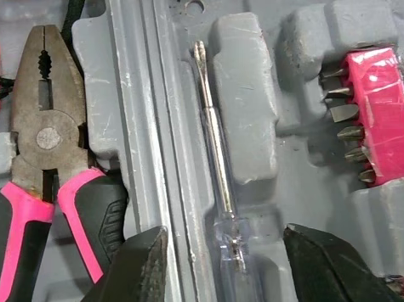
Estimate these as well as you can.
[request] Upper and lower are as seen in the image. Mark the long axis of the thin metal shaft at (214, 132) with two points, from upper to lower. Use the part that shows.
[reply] (197, 41) and (229, 215)
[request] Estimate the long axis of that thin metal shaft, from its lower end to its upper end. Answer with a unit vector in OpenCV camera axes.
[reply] x=-0.17, y=-0.95, z=0.27
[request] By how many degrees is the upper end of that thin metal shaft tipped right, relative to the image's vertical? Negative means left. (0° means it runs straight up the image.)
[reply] -11
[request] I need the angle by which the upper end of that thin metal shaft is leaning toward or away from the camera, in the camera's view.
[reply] Away by 20°
